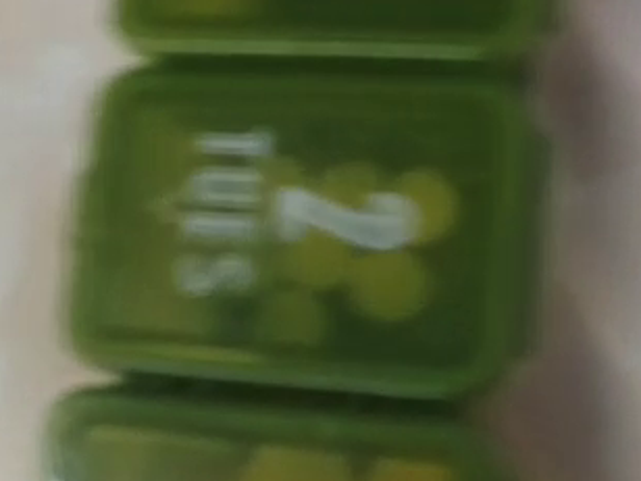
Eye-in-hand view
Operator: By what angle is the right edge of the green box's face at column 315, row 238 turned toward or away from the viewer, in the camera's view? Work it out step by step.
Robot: Normal (right, down, forward): x=-0.21, y=-0.20, z=-0.96
Result: 13° toward.
